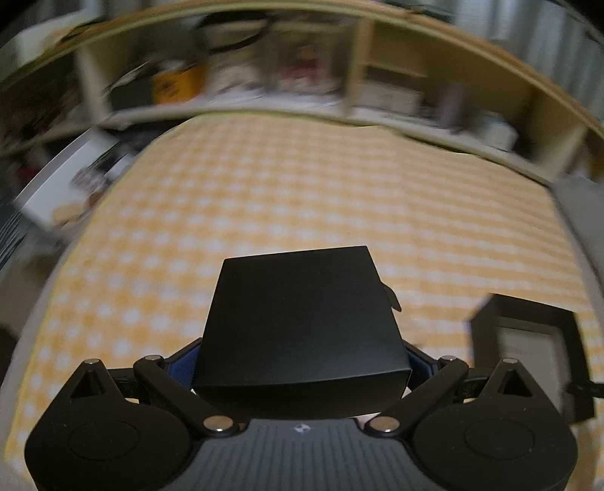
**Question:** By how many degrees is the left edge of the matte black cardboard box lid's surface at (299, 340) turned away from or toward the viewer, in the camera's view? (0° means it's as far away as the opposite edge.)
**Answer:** Away from the viewer by 6°.

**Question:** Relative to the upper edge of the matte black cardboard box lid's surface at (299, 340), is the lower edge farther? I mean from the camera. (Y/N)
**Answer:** N

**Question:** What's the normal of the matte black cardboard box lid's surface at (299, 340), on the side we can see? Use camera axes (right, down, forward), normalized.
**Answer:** (-0.08, -0.78, -0.62)

